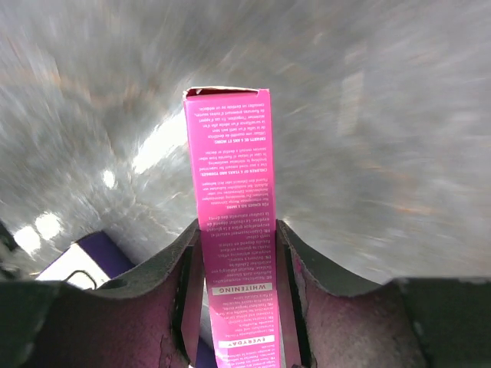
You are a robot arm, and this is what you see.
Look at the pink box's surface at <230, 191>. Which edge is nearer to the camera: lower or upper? Upper
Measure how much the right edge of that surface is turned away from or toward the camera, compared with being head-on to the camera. Away by 1 degree
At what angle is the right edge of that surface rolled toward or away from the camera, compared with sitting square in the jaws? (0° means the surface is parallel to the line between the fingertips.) Away by 3 degrees
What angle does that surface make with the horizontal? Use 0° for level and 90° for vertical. 11 degrees
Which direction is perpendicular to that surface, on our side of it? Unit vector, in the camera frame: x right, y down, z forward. (0.06, 0.29, -0.95)
